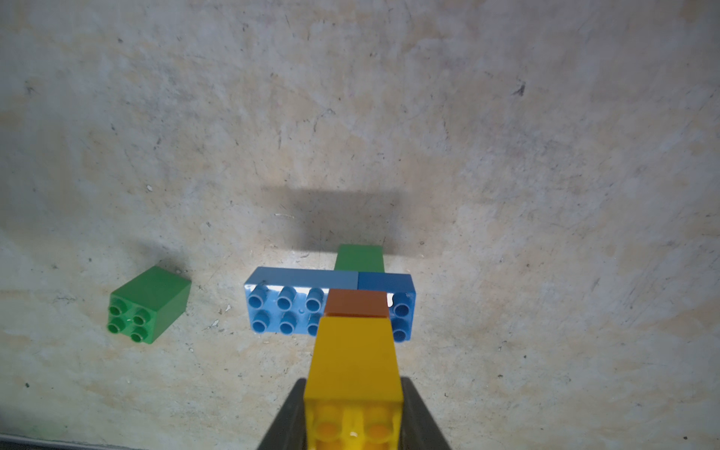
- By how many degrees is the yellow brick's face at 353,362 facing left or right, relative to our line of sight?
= 2 degrees right
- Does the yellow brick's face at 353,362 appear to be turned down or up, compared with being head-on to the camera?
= up
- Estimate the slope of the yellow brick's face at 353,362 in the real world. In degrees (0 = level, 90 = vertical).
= 89 degrees
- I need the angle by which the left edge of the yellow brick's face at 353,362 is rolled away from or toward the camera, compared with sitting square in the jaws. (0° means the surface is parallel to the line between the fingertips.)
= 1 degree toward
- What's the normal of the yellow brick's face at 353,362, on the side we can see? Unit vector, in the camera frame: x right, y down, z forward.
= [0.04, -0.94, -0.35]
